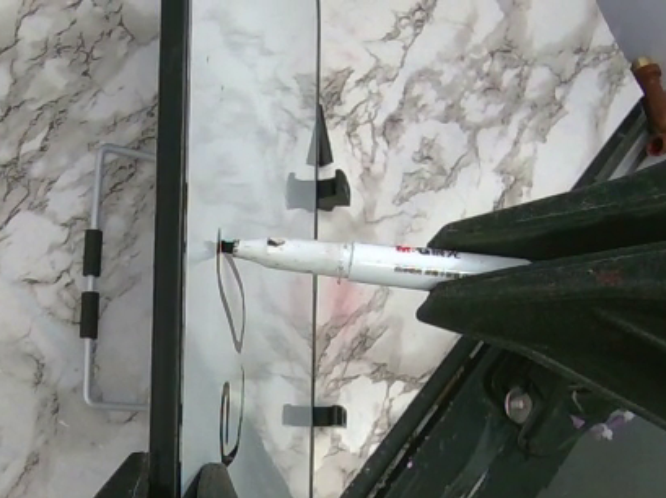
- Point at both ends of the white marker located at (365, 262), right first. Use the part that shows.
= (526, 275) and (220, 250)
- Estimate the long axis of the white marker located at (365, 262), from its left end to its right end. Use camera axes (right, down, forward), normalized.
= [0.99, 0.10, -0.03]
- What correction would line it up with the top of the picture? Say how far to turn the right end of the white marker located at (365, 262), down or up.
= turn it 5° up
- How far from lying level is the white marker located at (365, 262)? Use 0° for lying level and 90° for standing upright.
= 37°
